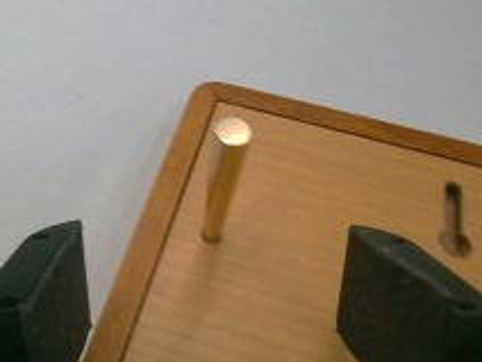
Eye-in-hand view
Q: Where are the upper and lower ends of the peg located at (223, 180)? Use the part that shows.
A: (238, 117) and (208, 240)
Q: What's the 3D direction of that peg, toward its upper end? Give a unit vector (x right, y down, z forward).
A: x=0.17, y=-0.59, z=-0.79
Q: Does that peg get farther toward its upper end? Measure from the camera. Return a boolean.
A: False
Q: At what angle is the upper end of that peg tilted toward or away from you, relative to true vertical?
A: Toward me by 5°
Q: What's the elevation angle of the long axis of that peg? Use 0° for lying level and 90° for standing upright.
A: 85°
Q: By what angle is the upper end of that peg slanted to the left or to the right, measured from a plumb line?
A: To the right by 2°
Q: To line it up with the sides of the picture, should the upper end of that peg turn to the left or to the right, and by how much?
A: Turn it to the left by 14°
